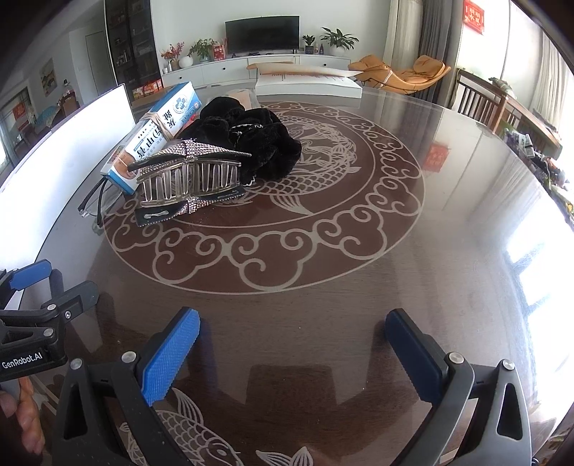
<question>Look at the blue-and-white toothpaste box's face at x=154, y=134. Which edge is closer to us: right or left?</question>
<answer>the left edge</answer>
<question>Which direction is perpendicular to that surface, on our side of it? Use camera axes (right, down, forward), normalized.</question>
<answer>(0.92, 0.27, -0.28)</answer>
